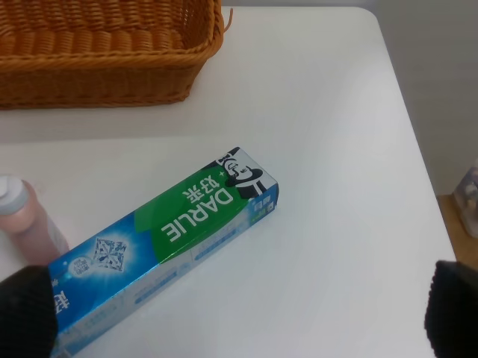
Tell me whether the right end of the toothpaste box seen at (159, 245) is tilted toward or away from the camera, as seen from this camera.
Away.

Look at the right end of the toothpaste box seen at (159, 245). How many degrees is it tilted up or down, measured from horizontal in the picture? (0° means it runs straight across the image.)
Up by 36°.

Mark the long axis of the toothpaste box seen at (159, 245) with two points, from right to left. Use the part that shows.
(267, 168) and (35, 334)

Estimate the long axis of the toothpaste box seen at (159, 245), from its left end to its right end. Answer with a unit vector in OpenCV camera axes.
x=0.75, y=-0.53, z=0.41

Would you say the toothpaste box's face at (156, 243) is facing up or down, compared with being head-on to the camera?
Up.

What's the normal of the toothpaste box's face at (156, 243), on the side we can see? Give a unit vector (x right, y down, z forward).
x=0.02, y=-0.59, z=-0.80

